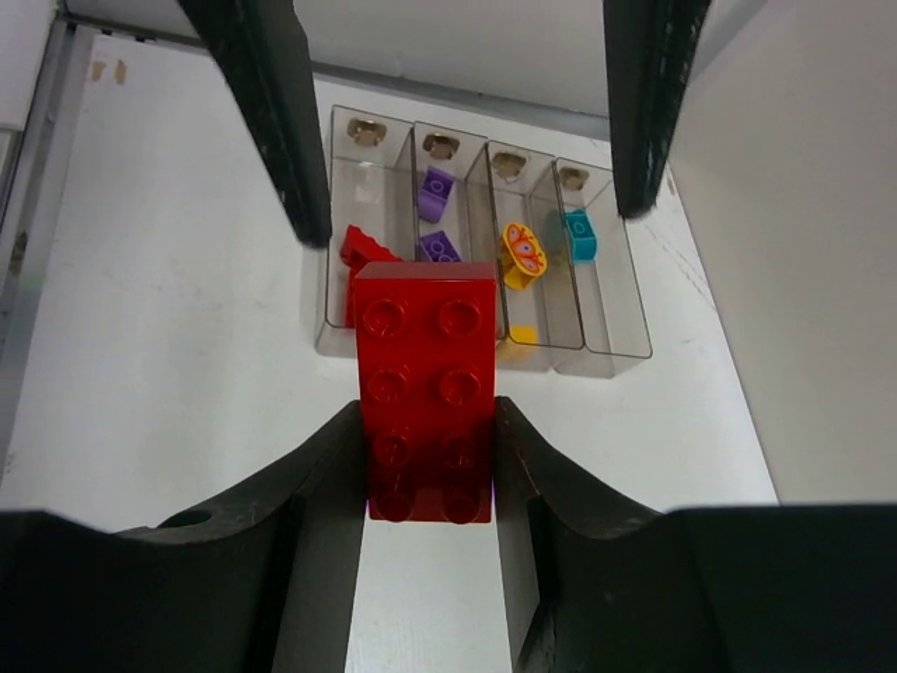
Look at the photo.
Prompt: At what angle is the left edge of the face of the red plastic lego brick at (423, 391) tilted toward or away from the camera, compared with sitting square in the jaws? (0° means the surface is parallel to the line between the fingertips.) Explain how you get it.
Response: Normal (right, down, forward): [-0.06, 0.28, -0.96]
Line between the fingertips: [1.00, -0.01, -0.01]
Result: 3° away from the camera

